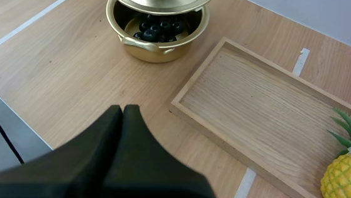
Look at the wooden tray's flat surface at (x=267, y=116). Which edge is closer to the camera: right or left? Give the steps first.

Normal (right, down, forward): [0.10, -0.44, -0.89]
Result: the left edge

